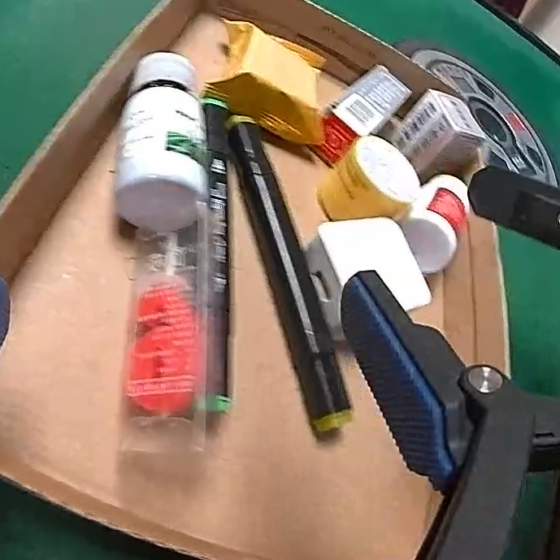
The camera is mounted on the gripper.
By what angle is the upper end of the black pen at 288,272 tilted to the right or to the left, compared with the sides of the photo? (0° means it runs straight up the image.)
18° to the left.
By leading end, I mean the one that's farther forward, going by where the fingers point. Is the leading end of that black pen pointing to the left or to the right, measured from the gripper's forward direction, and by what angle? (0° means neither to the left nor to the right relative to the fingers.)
13° to the left.
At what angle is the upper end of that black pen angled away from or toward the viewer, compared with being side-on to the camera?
21° away from the viewer.
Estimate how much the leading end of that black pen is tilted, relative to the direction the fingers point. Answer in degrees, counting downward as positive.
-37
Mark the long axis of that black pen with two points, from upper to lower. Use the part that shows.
234,115 and 335,430
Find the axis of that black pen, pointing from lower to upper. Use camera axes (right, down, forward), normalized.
x=-0.29, y=-0.90, z=0.32
